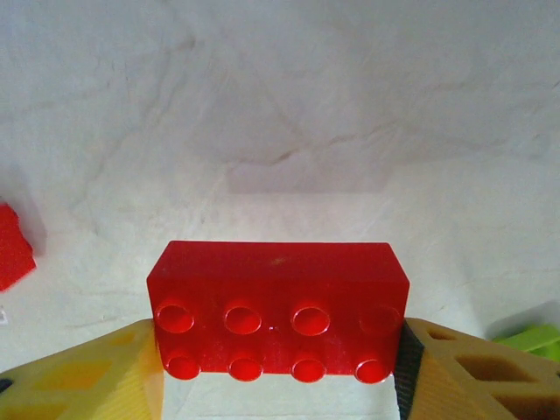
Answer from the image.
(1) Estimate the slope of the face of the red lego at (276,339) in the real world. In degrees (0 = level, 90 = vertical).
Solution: 2°.
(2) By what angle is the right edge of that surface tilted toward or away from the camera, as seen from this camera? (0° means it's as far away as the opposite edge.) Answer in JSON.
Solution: {"direction": "toward", "degrees": 2}
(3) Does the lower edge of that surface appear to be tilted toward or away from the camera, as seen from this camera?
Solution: Away.
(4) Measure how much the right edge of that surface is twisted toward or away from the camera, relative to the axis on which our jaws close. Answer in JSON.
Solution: {"direction": "toward", "degrees": 1}
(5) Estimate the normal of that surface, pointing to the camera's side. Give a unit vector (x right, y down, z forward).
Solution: x=-0.01, y=0.30, z=-0.95
